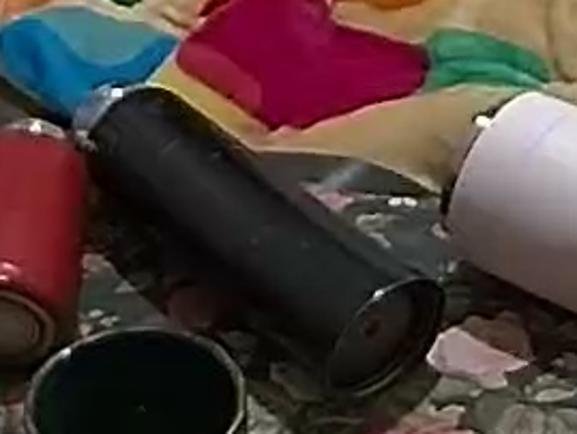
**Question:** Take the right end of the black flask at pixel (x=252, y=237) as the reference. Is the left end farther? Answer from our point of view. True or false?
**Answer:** true

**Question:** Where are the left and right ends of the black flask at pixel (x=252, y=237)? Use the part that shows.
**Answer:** (x=97, y=96) and (x=411, y=371)

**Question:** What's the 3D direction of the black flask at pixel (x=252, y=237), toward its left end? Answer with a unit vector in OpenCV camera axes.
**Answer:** x=-0.60, y=-0.52, z=0.61

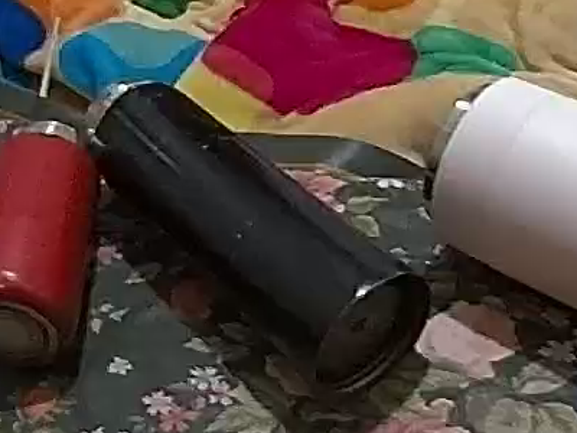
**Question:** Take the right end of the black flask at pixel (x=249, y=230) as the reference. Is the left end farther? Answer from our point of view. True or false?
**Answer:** true

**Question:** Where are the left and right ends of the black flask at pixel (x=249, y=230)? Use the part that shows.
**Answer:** (x=102, y=94) and (x=400, y=361)

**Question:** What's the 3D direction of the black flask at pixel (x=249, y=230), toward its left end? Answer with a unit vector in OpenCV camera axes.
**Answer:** x=-0.60, y=-0.51, z=0.62

